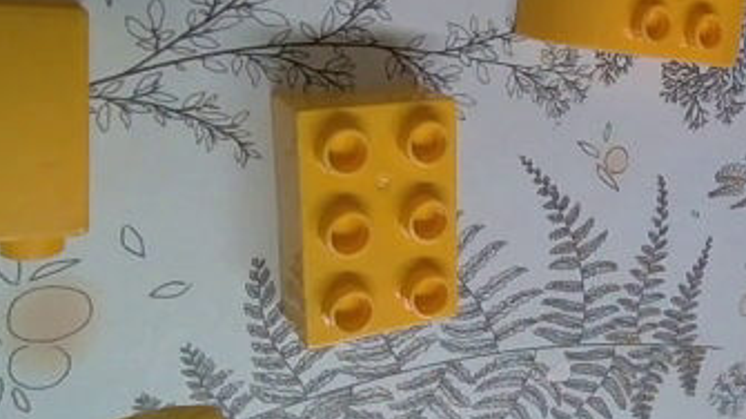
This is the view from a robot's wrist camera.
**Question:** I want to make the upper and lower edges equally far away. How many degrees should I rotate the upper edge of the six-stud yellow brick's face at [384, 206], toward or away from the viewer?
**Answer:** turn it 17° away from the viewer

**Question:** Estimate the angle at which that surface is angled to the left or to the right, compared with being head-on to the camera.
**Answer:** 20° to the right

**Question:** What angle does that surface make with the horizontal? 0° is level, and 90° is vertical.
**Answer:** 1°

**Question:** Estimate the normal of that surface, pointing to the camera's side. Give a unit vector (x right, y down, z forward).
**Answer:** [0.31, 0.28, -0.91]

